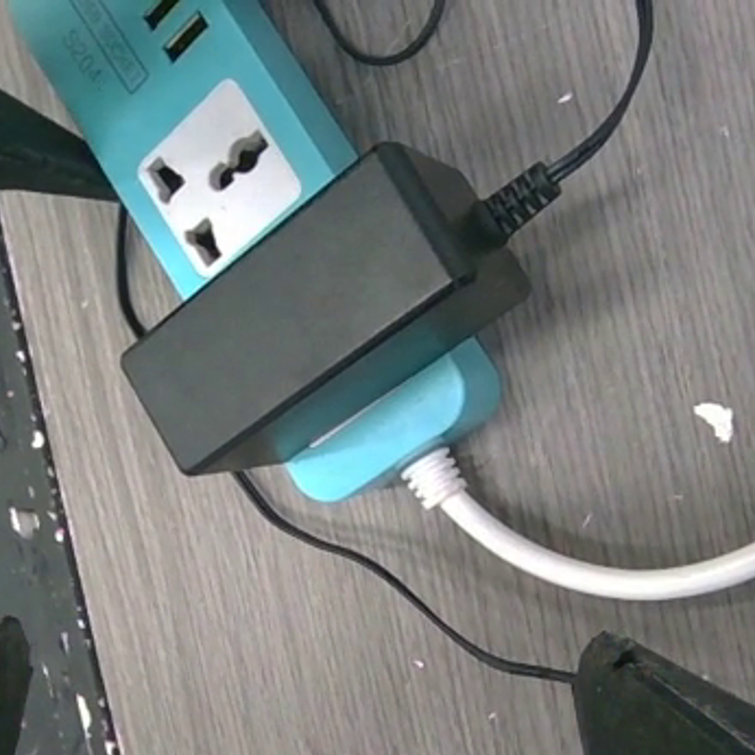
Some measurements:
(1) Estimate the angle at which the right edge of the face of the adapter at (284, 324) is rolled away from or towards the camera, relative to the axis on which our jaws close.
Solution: towards by 26 deg
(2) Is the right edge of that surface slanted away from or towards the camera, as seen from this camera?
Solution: towards
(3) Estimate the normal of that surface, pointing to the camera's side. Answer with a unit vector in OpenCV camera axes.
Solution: [-0.37, -0.01, -0.93]
